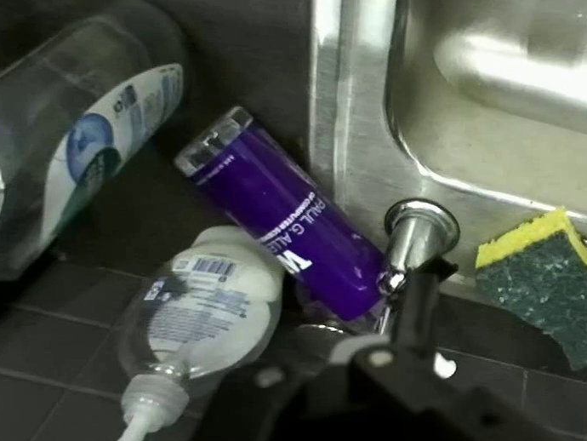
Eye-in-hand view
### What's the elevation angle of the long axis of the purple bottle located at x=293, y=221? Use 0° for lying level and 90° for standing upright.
7 degrees

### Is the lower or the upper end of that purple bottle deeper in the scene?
Lower

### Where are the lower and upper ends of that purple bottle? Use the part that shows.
x=374, y=306 and x=206, y=128

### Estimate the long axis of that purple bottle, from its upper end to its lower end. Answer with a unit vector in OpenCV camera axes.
[0.66, 0.73, 0.18]

